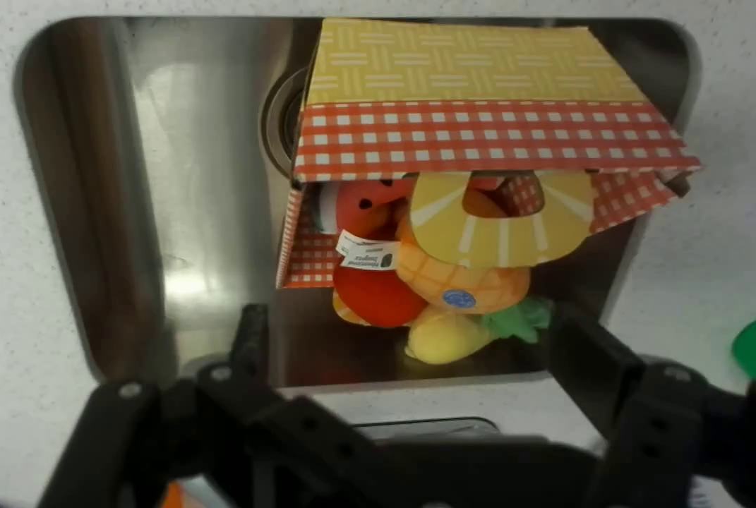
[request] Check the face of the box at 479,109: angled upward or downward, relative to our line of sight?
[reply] Up
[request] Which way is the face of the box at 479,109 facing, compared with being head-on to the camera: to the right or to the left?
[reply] Right
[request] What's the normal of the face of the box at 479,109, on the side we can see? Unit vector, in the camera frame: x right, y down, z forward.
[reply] x=0.16, y=-0.53, z=-0.84
